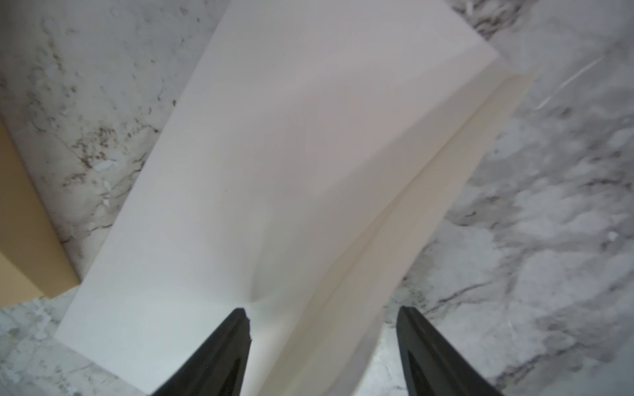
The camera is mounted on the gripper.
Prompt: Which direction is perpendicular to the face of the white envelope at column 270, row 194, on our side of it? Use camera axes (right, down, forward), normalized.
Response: [-0.02, 0.17, -0.98]

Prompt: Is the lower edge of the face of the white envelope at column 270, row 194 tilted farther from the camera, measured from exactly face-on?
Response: yes

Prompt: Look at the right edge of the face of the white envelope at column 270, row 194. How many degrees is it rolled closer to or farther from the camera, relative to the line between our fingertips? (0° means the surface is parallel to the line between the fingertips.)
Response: closer to the camera by 1 degree

